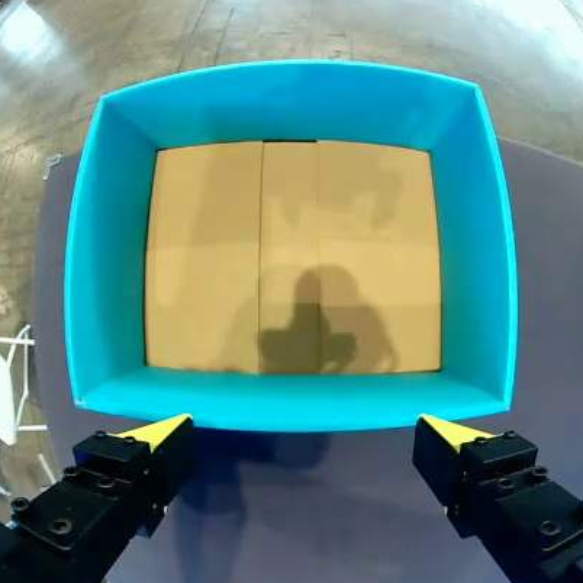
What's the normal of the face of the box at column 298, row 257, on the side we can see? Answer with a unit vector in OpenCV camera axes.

(-0.05, -0.04, -1.00)

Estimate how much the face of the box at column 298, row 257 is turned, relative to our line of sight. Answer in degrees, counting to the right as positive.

-1

